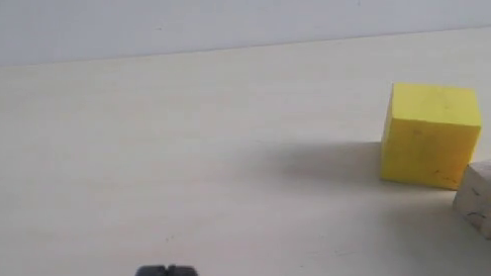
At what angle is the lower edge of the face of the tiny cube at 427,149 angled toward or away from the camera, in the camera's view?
34° away
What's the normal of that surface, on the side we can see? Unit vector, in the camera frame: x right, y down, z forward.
[-0.24, 0.54, -0.81]
